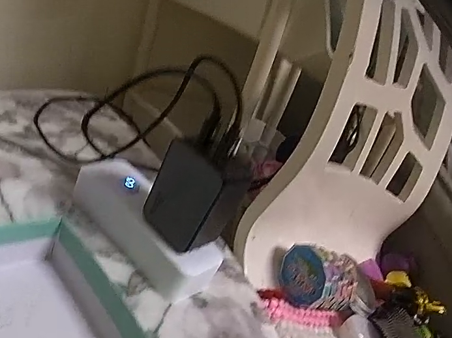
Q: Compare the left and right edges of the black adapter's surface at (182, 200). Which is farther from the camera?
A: The left edge
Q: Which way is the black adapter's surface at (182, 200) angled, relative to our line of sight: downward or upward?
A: Down
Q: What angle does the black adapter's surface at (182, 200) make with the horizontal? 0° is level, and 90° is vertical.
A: 89°
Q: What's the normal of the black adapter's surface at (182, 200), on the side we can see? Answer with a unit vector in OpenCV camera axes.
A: [-0.48, 0.12, -0.87]
